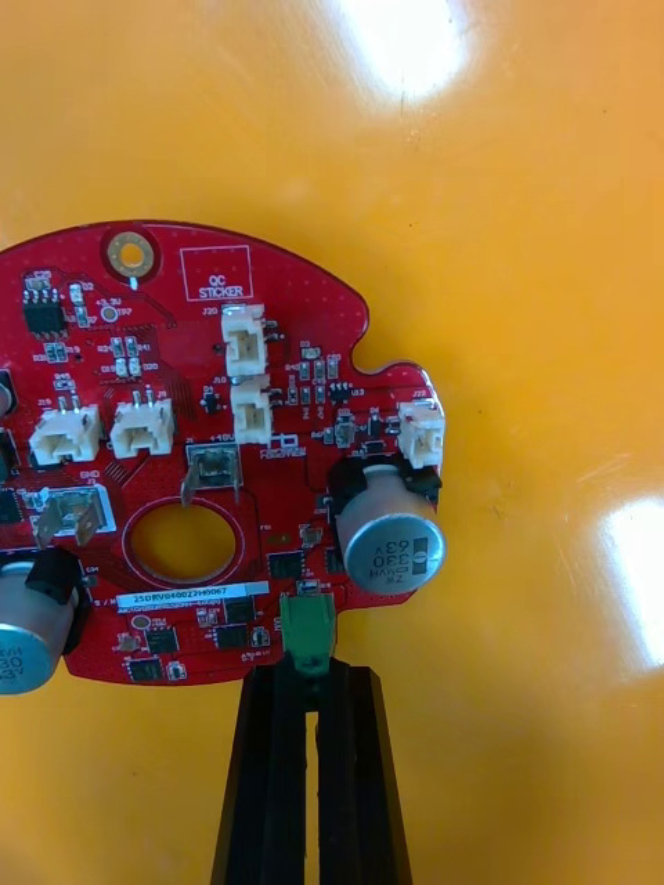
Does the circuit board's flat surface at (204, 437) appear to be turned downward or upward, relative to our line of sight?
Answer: Downward
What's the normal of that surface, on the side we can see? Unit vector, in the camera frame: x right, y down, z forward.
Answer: x=0.12, y=0.43, z=-0.89
